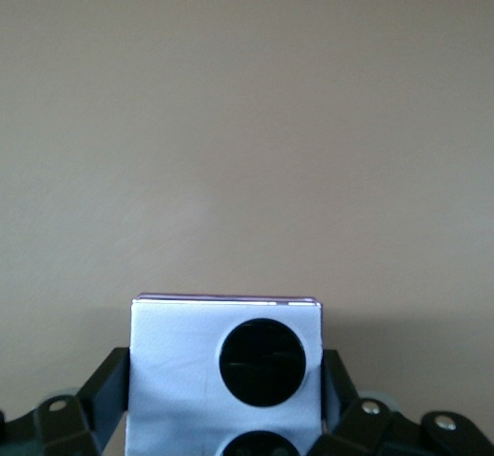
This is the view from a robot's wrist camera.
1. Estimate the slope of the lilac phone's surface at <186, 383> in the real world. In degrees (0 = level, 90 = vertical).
3°
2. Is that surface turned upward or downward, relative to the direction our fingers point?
Up
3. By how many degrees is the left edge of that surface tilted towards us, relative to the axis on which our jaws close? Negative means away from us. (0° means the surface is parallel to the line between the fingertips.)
-1
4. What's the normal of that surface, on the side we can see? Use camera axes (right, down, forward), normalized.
[-0.03, -0.14, -0.99]
